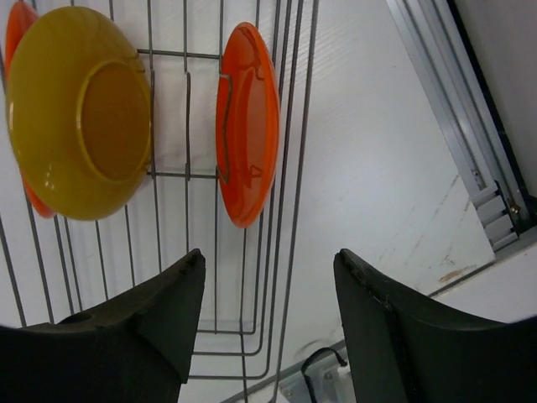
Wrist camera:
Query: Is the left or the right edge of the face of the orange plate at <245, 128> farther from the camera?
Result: the left edge
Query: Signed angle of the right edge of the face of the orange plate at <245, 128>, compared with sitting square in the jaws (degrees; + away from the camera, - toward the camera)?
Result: -66
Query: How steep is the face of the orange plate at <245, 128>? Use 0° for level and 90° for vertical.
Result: 70 degrees
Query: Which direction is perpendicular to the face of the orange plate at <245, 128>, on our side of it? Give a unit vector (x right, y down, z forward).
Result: (-0.92, 0.05, -0.40)
